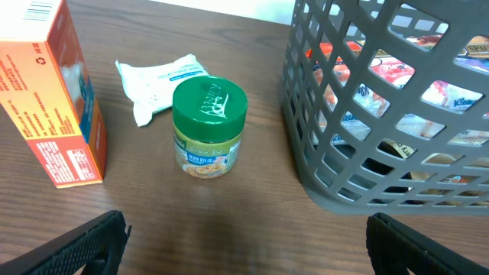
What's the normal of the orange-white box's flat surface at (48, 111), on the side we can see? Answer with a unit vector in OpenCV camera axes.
(0.30, 0.73, -0.61)
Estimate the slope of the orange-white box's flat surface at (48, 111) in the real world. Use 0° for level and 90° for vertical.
90°.
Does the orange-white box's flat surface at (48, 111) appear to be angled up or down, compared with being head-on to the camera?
Down.
